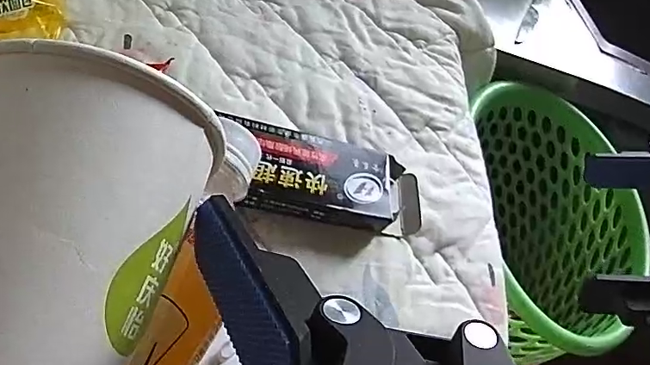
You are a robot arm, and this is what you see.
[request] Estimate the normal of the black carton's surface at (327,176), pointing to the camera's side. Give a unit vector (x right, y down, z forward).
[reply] (0.40, -0.52, -0.76)
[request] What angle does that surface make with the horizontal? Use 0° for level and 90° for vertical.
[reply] 3 degrees
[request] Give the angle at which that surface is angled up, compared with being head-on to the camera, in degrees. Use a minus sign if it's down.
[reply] 35
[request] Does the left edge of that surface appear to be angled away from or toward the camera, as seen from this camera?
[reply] Toward the camera
